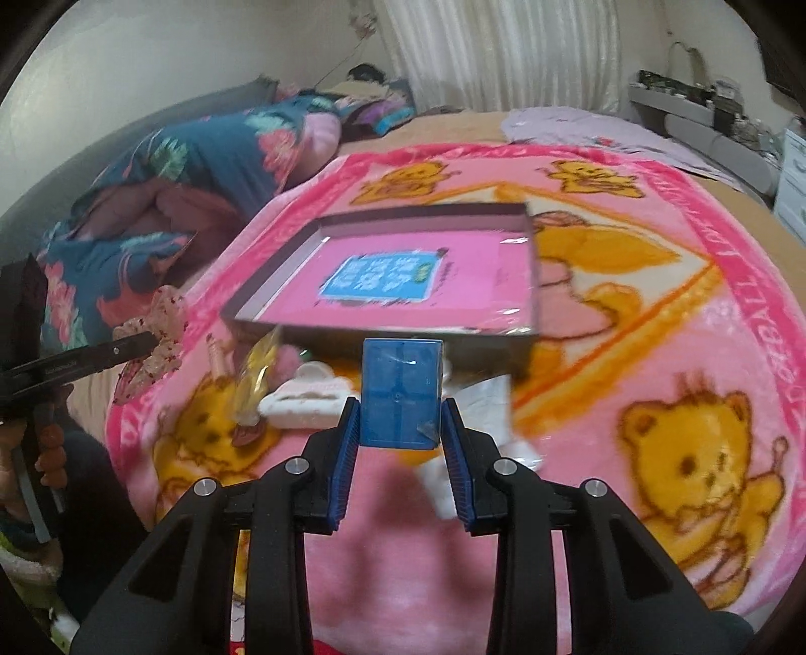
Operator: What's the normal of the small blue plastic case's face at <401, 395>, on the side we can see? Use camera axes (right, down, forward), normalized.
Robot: x=-0.11, y=-0.15, z=-0.98
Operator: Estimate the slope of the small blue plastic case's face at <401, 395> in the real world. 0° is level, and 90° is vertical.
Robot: 37 degrees.
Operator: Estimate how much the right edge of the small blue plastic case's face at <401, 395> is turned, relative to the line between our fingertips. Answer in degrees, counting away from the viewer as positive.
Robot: -7
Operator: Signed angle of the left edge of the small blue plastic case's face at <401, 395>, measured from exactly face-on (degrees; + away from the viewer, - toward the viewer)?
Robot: 7
